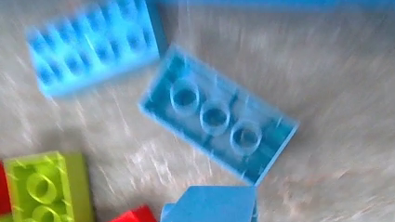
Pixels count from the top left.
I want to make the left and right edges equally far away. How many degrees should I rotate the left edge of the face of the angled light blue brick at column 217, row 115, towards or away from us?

turn it 12 degrees towards us

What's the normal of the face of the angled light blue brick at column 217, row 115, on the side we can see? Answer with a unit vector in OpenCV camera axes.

[-0.26, -0.05, -0.97]

